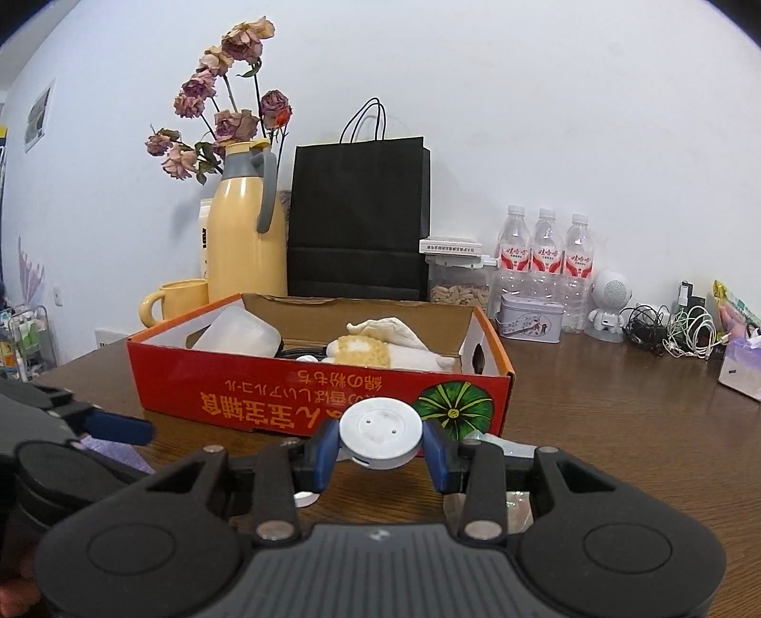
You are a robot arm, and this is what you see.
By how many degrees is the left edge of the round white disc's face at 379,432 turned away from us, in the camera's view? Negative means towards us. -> 1
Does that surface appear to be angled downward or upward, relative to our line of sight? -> up
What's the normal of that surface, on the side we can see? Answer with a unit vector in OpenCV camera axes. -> [-0.01, -0.85, -0.53]
